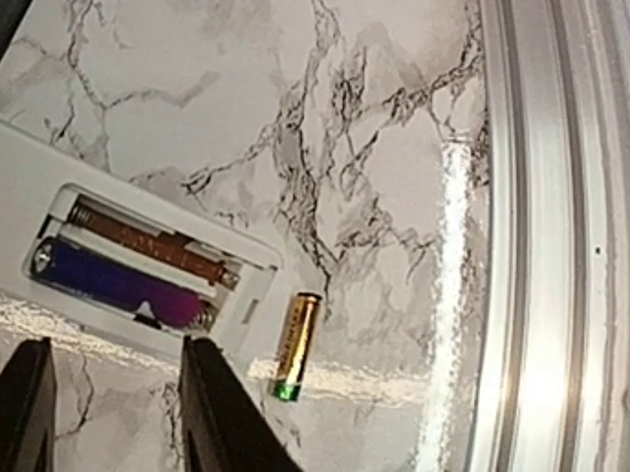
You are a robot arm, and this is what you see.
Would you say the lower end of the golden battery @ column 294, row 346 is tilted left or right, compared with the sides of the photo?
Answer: left
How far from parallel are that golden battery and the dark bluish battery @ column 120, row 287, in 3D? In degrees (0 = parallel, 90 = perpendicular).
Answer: 89°
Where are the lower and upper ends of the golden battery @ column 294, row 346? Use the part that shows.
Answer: column 281, row 401 and column 306, row 291
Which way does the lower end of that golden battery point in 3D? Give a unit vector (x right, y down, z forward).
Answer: (-0.15, 0.95, -0.29)
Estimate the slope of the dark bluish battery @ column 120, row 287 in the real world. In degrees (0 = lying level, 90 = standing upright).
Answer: 35°
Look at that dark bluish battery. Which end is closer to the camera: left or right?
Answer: left
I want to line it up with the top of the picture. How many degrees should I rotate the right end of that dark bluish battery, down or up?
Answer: turn it 20° up
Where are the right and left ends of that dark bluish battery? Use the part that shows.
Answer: column 205, row 317 and column 36, row 254
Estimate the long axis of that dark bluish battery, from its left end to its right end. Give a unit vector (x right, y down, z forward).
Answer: (0.75, 0.32, 0.58)
